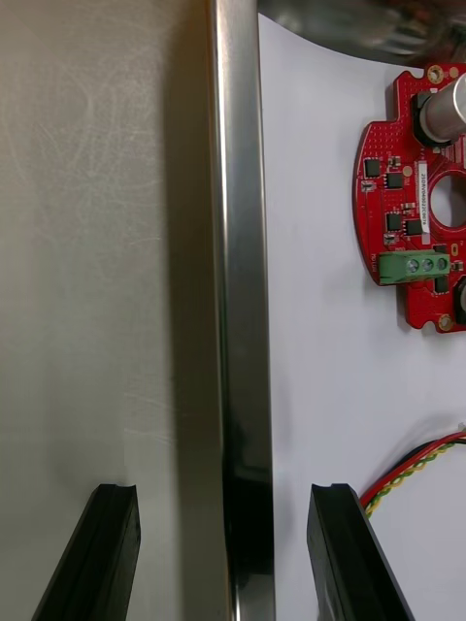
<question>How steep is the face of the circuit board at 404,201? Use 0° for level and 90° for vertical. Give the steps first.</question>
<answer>Normal (right, down, forward): [0.23, 0.05, -0.97]
Up: [0.36, 0.05, -0.93]
Result: 7 degrees</answer>
